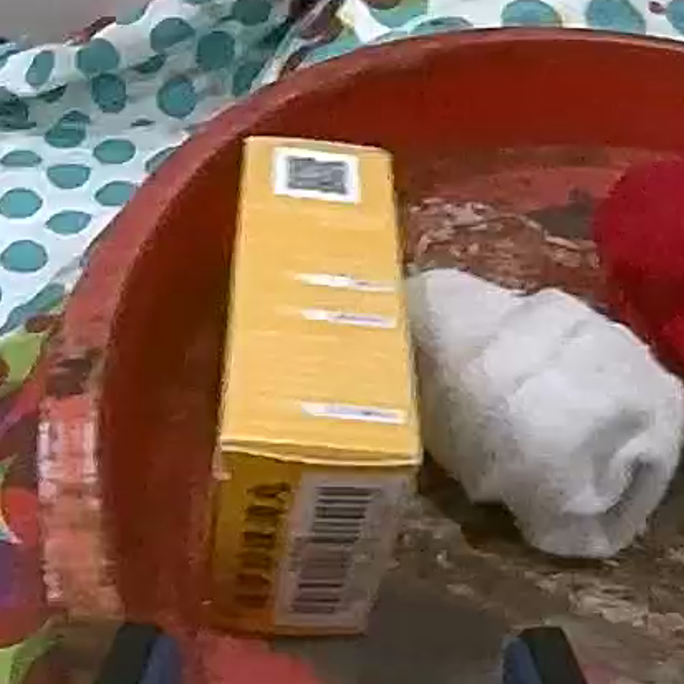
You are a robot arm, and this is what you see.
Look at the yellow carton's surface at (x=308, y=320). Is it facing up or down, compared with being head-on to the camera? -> Up
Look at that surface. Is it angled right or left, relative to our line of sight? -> Right
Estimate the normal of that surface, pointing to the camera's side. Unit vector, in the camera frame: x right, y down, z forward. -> (0.14, -0.72, -0.68)
